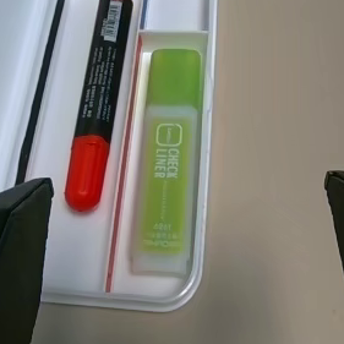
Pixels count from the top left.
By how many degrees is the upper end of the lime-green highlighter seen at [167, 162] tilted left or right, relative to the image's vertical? 3 degrees right
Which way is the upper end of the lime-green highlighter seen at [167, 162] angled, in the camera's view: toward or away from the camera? away
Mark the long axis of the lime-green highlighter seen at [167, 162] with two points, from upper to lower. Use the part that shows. [174, 49] and [161, 275]
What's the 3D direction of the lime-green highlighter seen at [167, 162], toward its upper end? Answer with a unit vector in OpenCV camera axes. (0.05, -0.91, 0.41)
